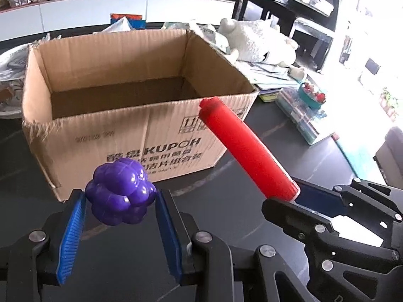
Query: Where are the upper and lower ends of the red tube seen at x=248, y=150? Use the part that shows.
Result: x=201, y=101 and x=290, y=203
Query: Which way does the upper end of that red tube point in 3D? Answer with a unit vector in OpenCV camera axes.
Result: x=-0.64, y=-0.73, z=0.23
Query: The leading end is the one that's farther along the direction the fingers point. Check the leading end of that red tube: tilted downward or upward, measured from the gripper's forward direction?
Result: upward
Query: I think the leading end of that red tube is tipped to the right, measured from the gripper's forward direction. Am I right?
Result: nope
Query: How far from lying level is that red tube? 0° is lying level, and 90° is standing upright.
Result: 4 deg
